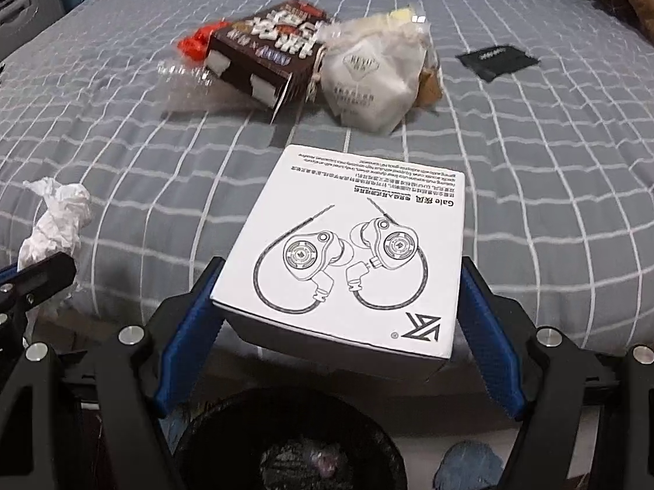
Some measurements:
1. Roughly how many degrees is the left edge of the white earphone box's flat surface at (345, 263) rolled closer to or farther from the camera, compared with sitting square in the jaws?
farther from the camera by 1°
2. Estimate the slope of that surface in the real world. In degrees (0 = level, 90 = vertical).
3°
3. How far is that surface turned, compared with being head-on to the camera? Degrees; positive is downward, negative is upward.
-28
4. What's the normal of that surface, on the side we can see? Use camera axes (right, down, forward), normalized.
x=-0.04, y=-0.52, z=-0.85
